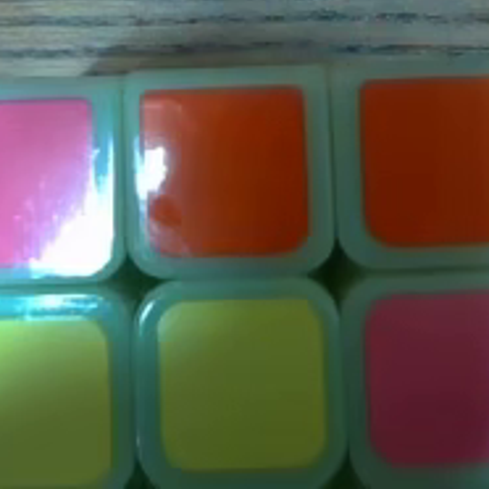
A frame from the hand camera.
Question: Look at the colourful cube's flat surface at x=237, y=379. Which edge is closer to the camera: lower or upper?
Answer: upper

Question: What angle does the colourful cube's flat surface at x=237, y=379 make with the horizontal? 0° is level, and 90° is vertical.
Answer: 1 degree

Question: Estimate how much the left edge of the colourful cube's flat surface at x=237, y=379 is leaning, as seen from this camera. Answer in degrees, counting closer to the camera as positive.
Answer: -2

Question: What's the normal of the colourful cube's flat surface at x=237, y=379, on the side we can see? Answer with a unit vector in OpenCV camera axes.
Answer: (-0.03, 0.18, -0.98)

